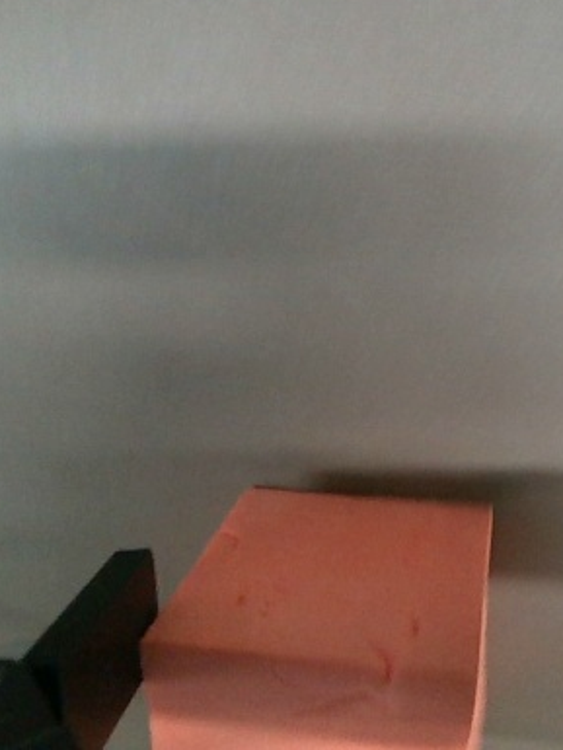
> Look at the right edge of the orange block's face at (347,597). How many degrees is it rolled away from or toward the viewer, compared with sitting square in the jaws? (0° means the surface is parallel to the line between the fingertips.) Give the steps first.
Normal (right, down, forward): [-0.02, -0.94, -0.35]
Line between the fingertips: [0.98, 0.00, -0.19]
Result: 3 degrees away.
